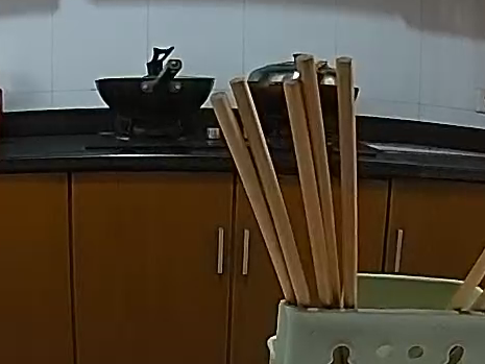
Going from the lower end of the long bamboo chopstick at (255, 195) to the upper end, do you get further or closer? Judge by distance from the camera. Closer.
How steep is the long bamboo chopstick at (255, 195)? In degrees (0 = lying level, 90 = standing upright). 59 degrees.
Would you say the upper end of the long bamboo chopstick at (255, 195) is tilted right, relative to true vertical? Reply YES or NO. NO
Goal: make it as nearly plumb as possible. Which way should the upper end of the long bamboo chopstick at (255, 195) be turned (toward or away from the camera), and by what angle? Turn it 25 degrees away from the camera.
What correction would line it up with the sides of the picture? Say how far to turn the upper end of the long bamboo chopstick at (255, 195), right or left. Turn it 20 degrees right.
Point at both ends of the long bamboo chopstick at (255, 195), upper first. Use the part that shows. (218, 92) and (291, 300)
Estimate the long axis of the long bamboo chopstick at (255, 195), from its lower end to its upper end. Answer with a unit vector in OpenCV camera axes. (-0.29, -0.82, -0.49)
